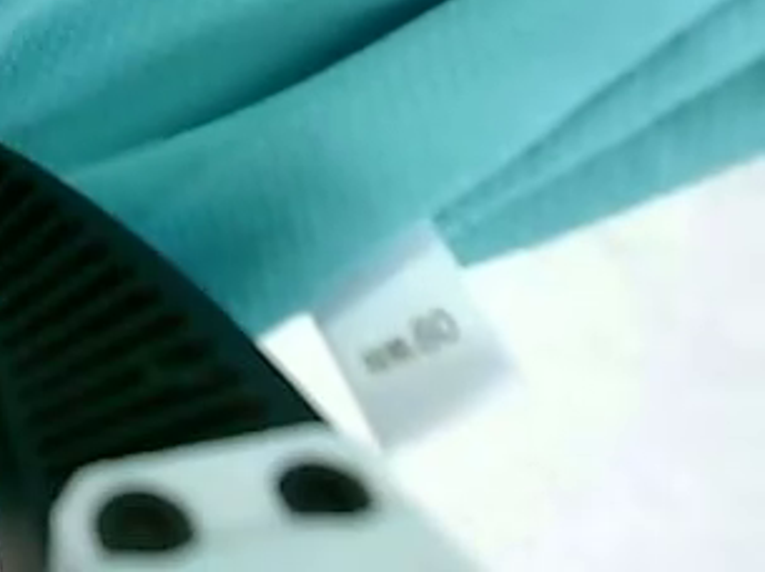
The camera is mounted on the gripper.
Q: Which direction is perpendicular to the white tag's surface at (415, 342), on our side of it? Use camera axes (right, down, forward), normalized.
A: x=0.31, y=0.60, z=-0.74
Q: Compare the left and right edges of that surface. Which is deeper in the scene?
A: Right
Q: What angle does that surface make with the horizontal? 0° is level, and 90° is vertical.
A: 3 degrees
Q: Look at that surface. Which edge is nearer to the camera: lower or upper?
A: Upper
